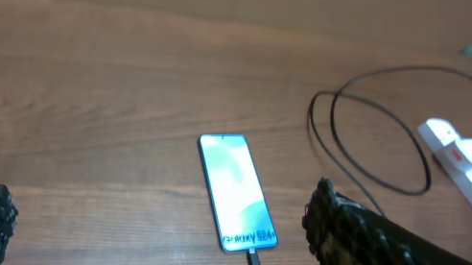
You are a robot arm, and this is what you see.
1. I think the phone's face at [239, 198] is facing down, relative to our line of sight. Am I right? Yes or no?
no
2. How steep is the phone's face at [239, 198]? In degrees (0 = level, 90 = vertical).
1°
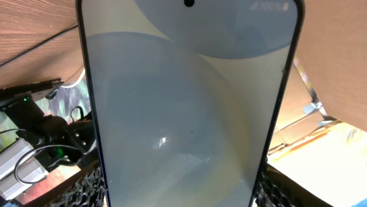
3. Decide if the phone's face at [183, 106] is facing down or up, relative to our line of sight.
down
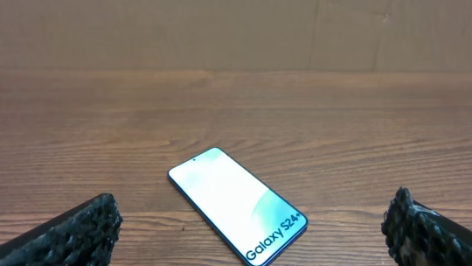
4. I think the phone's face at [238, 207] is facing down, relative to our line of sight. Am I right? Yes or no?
no
